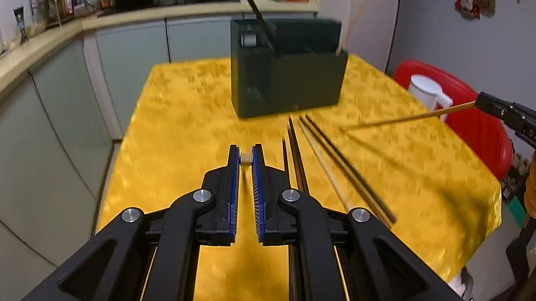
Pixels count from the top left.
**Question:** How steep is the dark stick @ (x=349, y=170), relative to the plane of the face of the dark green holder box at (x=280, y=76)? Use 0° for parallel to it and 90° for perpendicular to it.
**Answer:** 85°

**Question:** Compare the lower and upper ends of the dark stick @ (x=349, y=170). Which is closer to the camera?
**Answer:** Lower

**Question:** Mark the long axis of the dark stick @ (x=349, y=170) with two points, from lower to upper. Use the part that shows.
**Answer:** (x=393, y=224) and (x=302, y=116)

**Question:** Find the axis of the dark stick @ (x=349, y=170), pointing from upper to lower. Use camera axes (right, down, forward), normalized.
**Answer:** x=0.38, y=0.65, z=-0.66

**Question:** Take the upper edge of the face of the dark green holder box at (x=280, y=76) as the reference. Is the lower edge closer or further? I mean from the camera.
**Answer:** Further

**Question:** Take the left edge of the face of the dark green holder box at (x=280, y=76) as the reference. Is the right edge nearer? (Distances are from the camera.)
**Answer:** No

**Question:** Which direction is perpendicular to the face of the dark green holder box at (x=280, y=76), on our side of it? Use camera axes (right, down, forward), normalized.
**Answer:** x=0.31, y=0.68, z=-0.66

